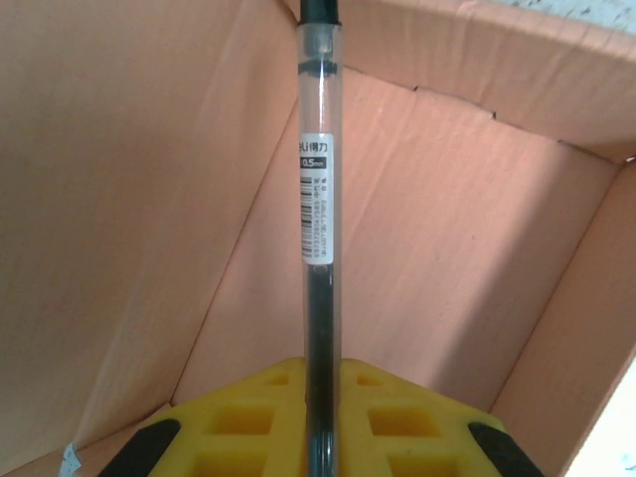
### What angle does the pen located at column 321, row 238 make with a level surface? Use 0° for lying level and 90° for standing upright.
7°

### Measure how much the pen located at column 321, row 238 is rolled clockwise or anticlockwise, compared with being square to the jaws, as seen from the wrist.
anticlockwise by 1°

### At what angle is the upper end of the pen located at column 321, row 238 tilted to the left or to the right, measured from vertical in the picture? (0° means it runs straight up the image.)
to the left by 1°

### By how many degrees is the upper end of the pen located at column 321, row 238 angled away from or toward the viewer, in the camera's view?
toward the viewer by 10°

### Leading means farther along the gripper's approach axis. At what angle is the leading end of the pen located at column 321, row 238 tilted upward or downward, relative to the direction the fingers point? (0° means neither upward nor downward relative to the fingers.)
upward by 70°

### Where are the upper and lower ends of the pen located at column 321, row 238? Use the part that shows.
column 317, row 0 and column 324, row 476

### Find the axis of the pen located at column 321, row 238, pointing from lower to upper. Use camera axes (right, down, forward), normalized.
x=-0.02, y=-0.99, z=-0.12

